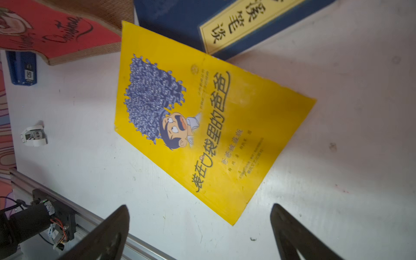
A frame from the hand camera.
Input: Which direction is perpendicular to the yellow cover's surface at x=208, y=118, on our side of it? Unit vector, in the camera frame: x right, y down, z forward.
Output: (-0.38, 0.22, -0.90)
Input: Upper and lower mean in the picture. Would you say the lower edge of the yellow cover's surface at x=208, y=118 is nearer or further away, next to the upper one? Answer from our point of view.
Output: further away
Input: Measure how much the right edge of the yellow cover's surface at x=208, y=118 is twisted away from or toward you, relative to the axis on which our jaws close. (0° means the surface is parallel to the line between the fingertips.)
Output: 25 degrees toward
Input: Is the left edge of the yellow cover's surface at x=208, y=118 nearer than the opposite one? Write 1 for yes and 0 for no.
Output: 0
